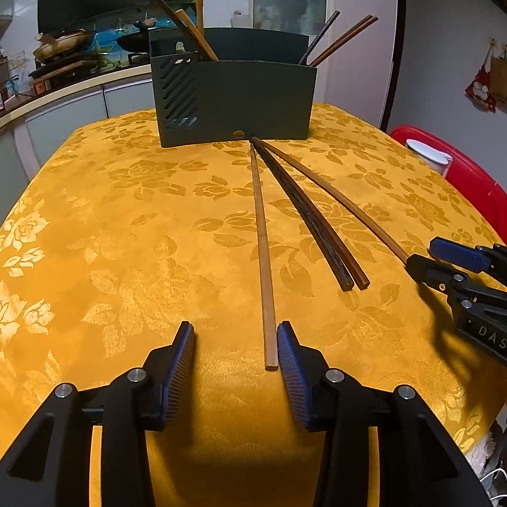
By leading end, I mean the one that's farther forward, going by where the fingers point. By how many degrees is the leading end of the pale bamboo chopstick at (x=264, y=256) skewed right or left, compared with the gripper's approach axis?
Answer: 2 degrees right
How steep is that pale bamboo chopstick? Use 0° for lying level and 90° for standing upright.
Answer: 0 degrees
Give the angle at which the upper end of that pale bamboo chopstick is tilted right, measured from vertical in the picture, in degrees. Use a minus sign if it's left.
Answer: -5
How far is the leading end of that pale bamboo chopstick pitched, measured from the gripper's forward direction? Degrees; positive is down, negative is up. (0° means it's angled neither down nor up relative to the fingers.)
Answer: -34
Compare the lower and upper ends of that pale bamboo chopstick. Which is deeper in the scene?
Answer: Upper
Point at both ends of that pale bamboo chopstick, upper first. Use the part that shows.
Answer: (x=251, y=143) and (x=271, y=370)
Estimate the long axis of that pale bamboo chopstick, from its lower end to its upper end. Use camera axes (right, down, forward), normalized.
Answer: (-0.04, -0.72, 0.69)
